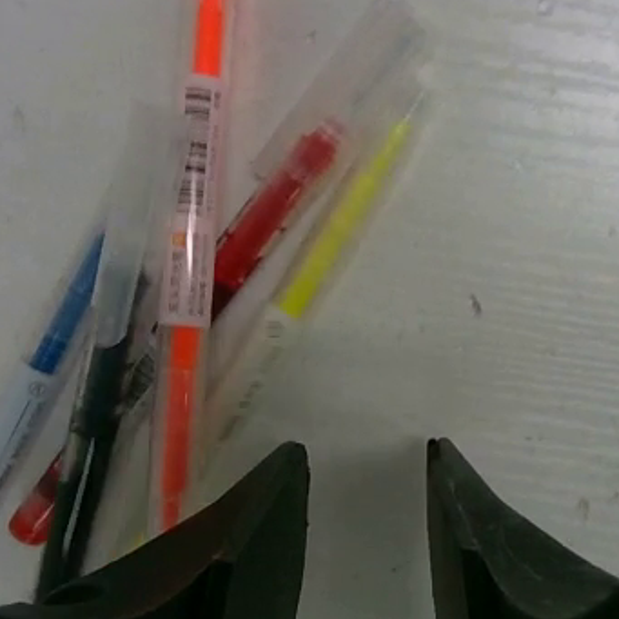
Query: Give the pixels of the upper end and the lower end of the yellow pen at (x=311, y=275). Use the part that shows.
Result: (x=426, y=94) and (x=198, y=452)
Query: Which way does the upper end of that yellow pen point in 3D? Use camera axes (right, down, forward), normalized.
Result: x=0.53, y=-0.83, z=-0.16
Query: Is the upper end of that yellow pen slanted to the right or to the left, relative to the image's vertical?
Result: to the right
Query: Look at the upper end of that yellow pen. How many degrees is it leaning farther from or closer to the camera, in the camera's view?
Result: 7 degrees closer to the camera
